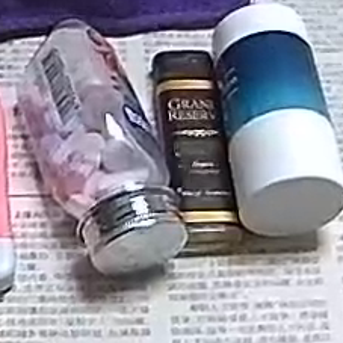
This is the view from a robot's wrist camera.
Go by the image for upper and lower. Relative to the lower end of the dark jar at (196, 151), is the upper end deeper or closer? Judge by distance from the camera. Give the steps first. Ends: upper (174, 48); lower (217, 254)
Axis, lower to upper (right, down, forward): (-0.16, -0.82, 0.55)
Result: deeper
